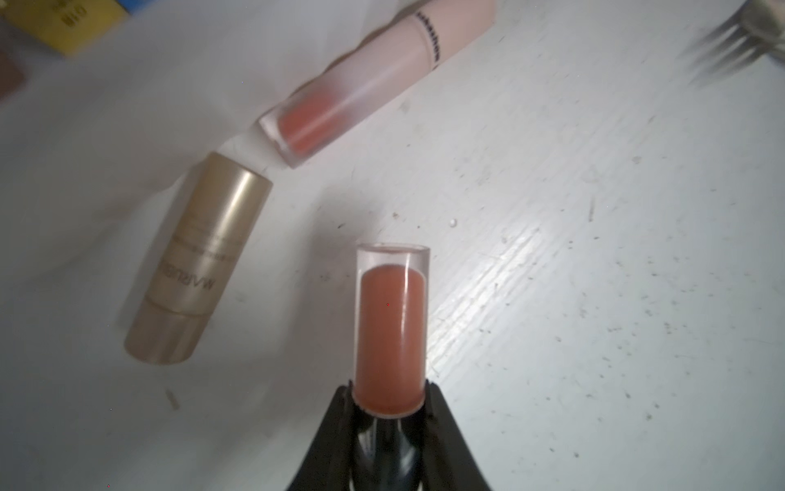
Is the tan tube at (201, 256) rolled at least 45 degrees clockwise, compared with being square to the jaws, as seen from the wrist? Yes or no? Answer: no
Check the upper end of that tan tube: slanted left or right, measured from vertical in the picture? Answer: right
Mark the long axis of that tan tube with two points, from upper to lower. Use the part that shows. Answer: (245, 167) and (149, 363)
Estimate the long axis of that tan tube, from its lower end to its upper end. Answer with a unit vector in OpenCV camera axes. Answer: x=0.43, y=-0.90, z=0.05
